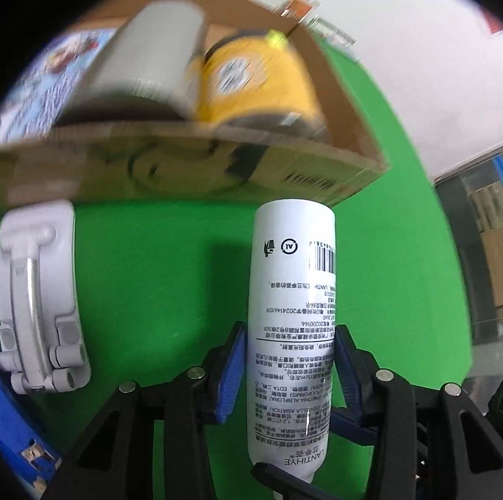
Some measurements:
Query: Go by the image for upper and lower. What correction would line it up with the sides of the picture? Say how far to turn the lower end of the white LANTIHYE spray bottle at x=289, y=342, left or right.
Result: Turn it 4° right
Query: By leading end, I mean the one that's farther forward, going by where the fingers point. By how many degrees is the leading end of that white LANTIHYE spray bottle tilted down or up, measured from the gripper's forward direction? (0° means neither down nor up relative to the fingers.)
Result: 66° up
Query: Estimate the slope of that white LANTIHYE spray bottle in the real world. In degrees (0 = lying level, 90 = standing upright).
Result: 9°
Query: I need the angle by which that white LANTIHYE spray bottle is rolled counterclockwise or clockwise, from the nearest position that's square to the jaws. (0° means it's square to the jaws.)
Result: 4° clockwise
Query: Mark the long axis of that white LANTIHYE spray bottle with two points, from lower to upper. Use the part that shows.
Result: x=277, y=481 and x=299, y=199
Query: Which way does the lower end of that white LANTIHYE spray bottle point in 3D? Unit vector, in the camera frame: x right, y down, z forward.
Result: x=-0.10, y=0.97, z=-0.21
